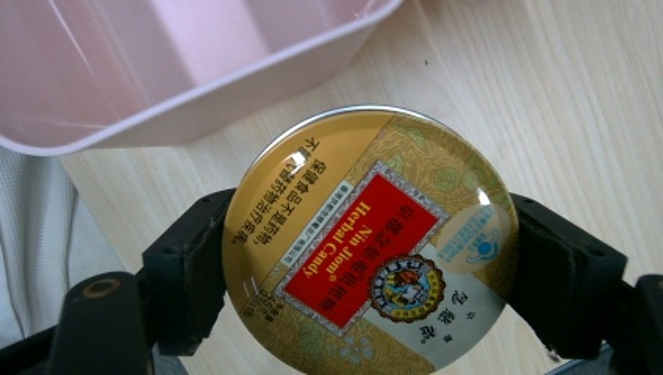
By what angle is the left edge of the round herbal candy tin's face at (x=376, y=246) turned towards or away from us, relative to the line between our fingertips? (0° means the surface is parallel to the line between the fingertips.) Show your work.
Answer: Normal (right, down, forward): (-0.01, 0.21, -0.98)
Line between the fingertips: (1.00, 0.01, 0.01)
Result: 1 deg away
